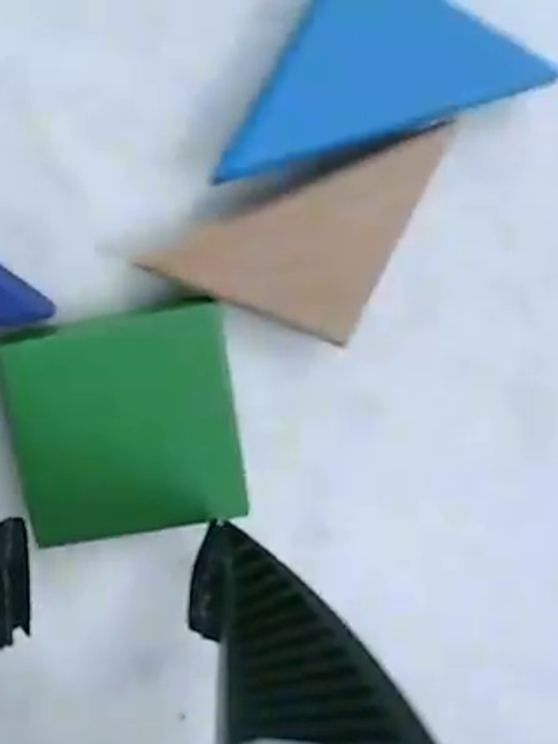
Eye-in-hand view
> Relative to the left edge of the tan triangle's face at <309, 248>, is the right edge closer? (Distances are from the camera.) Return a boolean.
False
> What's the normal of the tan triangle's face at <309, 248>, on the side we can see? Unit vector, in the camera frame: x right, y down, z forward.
(0.15, 0.28, -0.95)
